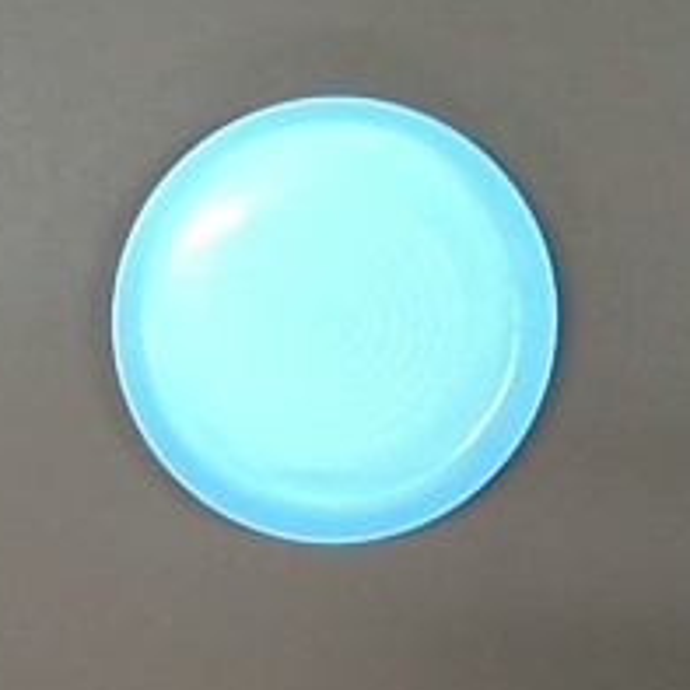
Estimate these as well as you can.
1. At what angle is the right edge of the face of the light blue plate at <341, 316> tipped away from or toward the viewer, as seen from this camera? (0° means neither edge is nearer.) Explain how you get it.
Normal (right, down, forward): [0.00, 0.07, -1.00]
Result: 0 degrees
